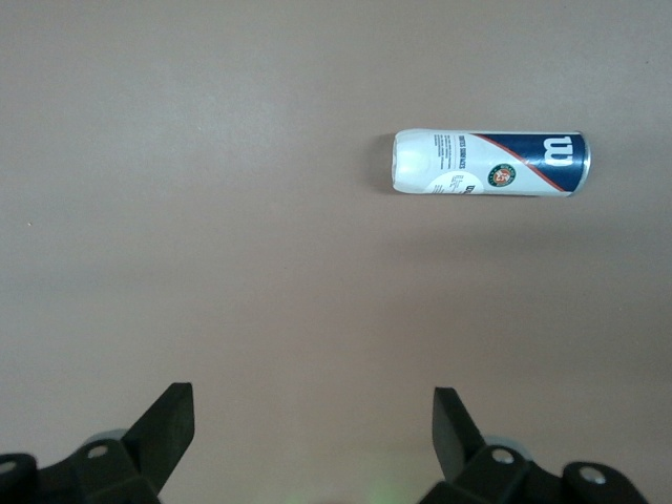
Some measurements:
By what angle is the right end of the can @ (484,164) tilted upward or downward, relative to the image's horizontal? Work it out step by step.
Ends: right (589,166); left (392,162)
Result: Downward by 1 deg.
